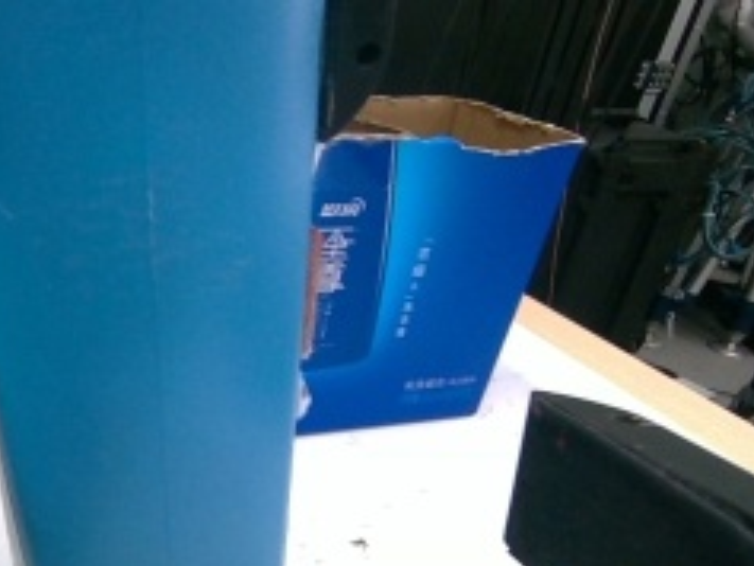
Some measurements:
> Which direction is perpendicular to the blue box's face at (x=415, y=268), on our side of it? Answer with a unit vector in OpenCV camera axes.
[0.50, 0.43, -0.75]
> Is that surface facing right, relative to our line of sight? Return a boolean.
True
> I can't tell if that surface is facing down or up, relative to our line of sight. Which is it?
Down.
